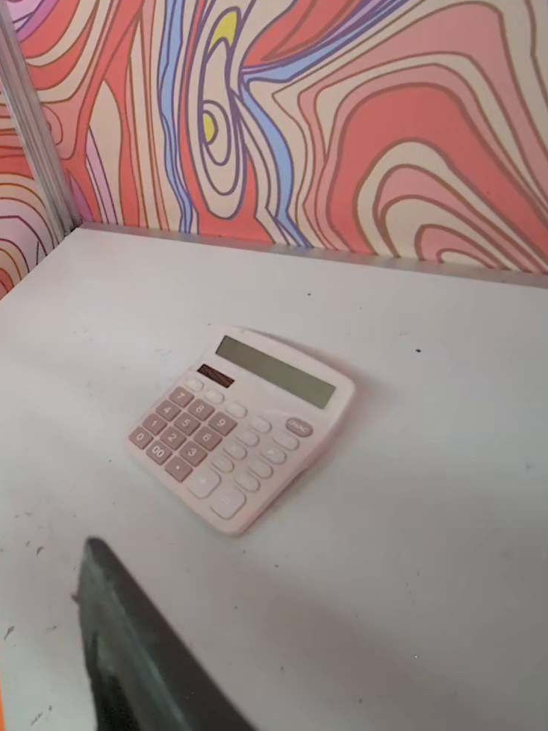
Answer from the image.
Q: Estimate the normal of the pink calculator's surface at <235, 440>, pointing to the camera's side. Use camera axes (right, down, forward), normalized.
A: [-0.18, -0.61, -0.77]
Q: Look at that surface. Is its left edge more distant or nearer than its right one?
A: More distant.
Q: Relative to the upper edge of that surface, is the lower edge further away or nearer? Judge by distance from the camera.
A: Nearer.
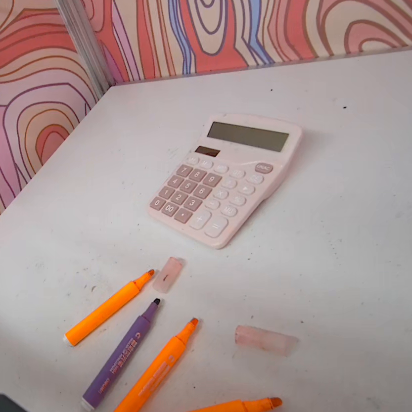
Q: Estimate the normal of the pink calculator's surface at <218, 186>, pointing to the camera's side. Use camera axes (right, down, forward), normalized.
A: [-0.31, -0.60, -0.74]
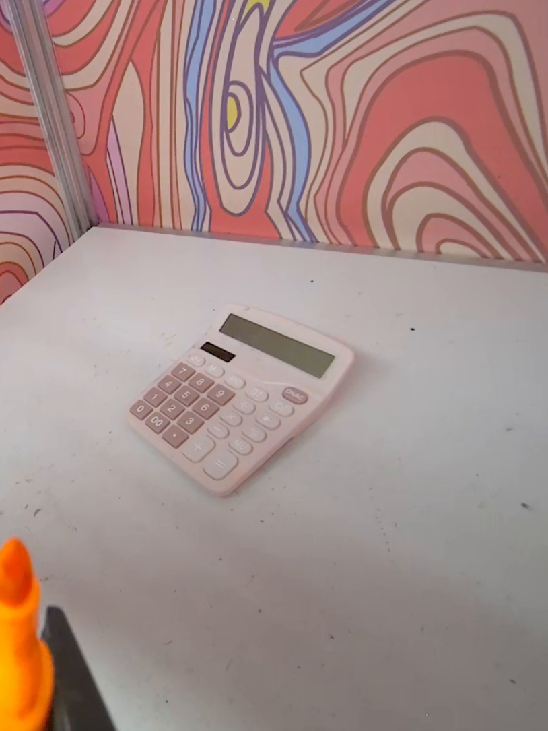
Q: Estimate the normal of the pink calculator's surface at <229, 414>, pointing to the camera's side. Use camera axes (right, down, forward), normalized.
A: [-0.11, -0.66, -0.74]
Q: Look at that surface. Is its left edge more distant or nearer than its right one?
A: More distant.
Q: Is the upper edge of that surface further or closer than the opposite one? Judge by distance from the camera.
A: Further.
